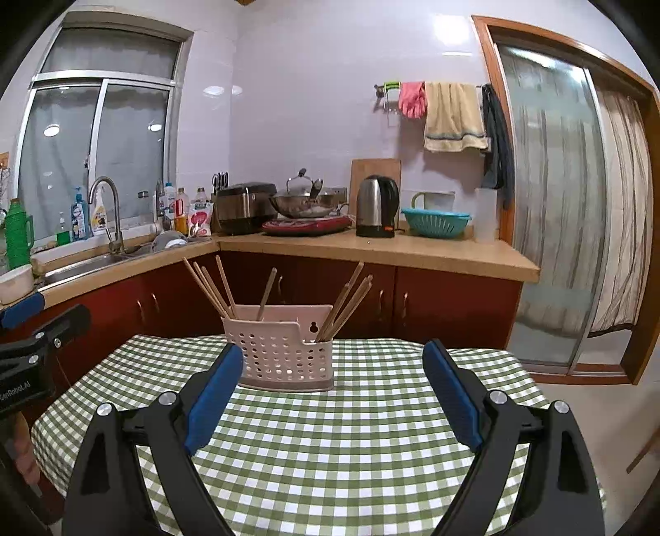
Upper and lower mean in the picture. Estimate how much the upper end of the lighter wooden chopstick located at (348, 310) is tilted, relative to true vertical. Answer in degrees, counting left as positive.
-28

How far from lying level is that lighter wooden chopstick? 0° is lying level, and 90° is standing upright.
57°

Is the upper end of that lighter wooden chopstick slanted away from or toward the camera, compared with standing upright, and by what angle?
20° toward

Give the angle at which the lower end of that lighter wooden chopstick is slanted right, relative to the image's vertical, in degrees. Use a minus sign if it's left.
-36

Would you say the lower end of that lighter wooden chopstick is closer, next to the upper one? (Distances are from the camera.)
no

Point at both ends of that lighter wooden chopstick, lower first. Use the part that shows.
(323, 345) and (373, 276)

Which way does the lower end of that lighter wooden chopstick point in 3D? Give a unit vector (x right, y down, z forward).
[-0.42, 0.74, 0.53]

